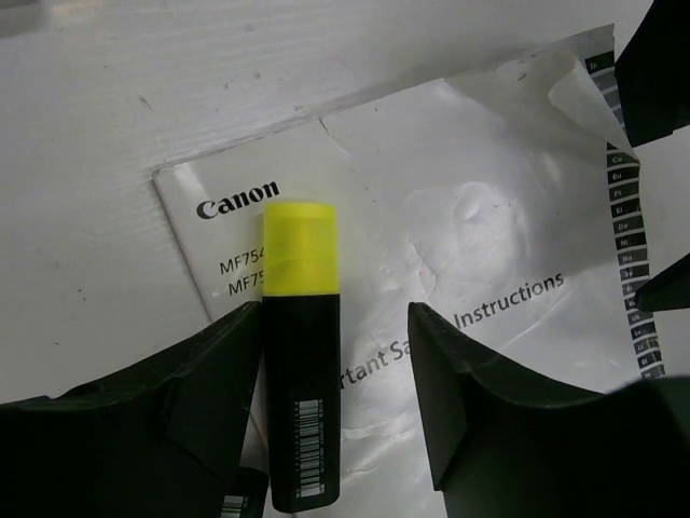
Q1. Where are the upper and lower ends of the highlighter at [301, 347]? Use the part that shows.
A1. [296, 202] and [308, 510]

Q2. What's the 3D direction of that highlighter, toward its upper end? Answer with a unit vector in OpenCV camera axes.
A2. x=-0.04, y=-1.00, z=0.06

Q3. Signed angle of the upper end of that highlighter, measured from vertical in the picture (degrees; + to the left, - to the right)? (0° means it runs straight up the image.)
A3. 2

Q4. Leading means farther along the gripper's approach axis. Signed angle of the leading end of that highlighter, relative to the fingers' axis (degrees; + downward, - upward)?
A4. -36

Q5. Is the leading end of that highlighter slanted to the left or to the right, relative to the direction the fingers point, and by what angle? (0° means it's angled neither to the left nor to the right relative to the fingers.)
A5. 3° to the left

